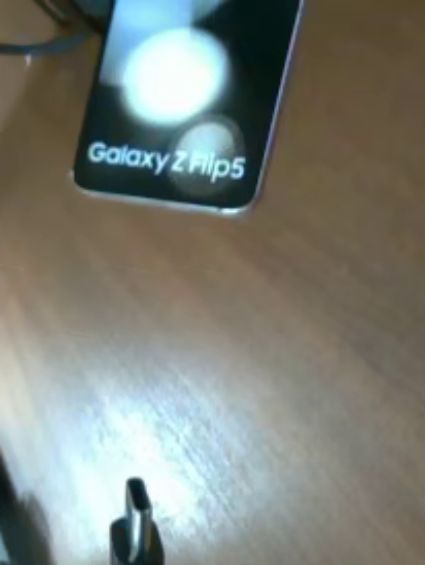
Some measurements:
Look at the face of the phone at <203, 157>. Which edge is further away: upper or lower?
upper
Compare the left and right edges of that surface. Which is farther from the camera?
left
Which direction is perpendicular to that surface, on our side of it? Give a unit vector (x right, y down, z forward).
(-0.27, -0.18, -0.95)
